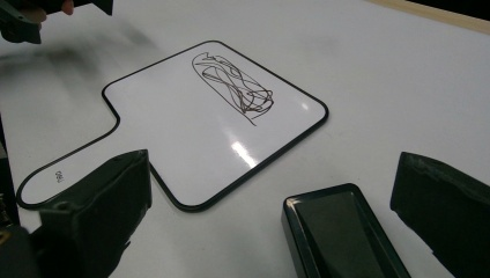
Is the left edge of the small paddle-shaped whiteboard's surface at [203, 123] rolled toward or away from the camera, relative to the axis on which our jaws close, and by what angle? Away from the camera by 6 degrees.
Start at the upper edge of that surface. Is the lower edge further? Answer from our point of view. No.
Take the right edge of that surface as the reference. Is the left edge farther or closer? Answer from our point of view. Farther.
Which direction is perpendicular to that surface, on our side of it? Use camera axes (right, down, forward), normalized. (-0.09, -0.66, -0.75)
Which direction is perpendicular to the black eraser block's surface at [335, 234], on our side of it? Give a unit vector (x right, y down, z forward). (-0.11, -0.65, -0.75)
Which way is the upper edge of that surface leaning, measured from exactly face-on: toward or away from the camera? Away from the camera.
